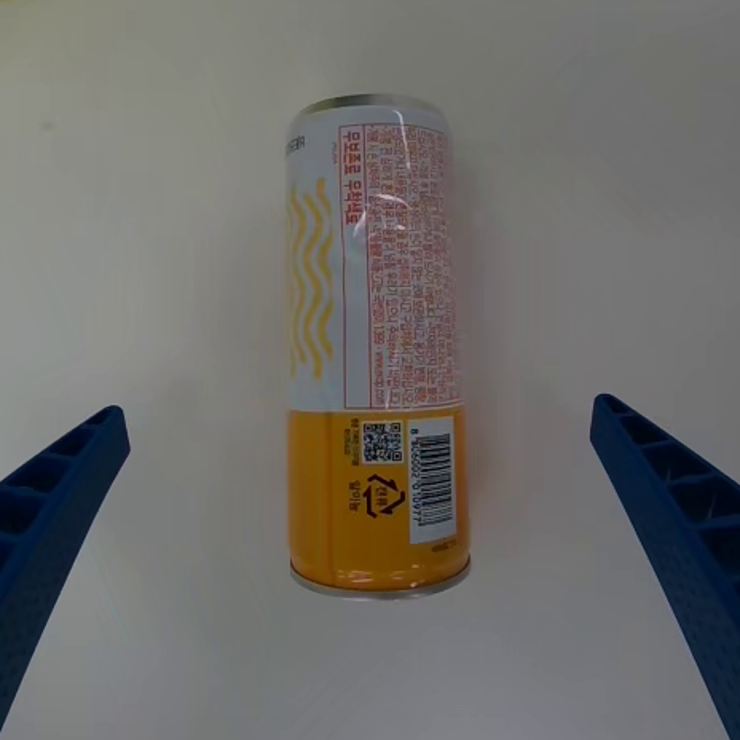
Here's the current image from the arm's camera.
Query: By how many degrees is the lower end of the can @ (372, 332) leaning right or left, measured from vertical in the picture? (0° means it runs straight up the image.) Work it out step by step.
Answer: Ends: lower (380, 596); upper (364, 95)
Result: 2 degrees right
